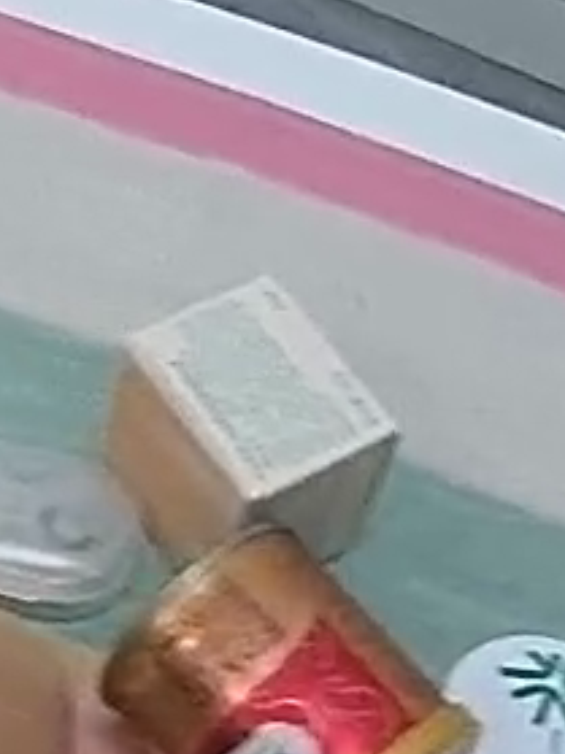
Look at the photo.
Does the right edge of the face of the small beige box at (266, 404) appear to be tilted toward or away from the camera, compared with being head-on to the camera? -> away
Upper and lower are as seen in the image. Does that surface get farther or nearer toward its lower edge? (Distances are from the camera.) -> nearer
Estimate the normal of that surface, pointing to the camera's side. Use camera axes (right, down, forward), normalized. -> [0.21, -0.61, -0.76]
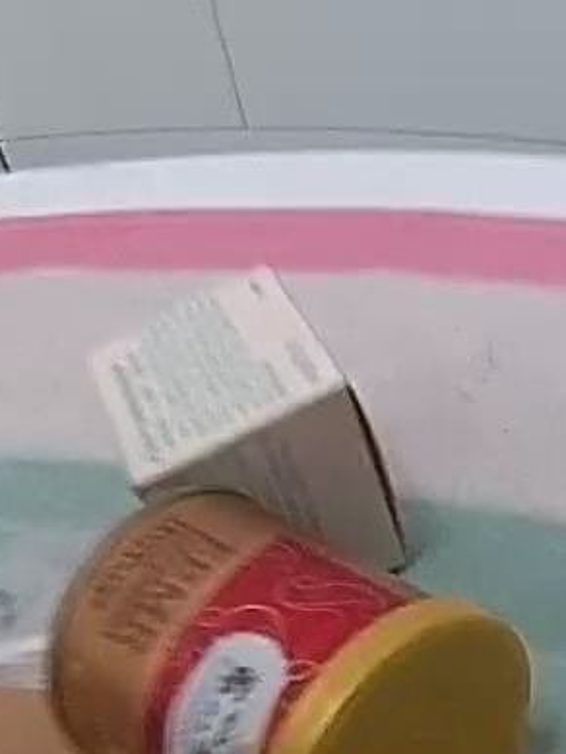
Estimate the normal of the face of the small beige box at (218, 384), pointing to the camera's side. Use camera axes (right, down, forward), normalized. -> [-0.29, -0.76, -0.58]
